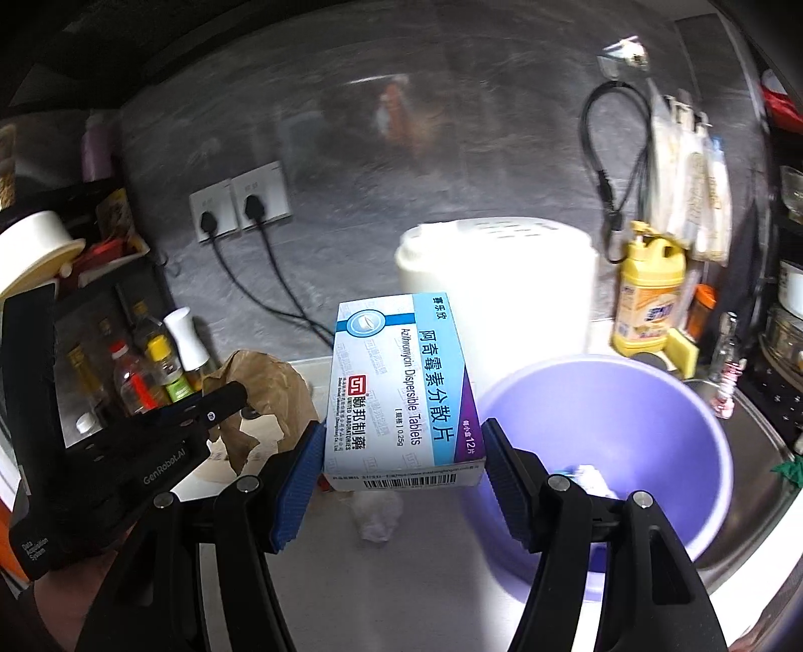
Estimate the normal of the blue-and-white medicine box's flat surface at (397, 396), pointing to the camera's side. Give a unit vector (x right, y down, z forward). x=-0.11, y=-0.72, z=-0.68
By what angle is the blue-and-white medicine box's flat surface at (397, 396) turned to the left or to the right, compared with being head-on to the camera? 8° left
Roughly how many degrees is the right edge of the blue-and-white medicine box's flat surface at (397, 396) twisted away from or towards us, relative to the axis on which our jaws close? 7° towards
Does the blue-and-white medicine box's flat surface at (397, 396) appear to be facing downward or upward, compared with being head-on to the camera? Up
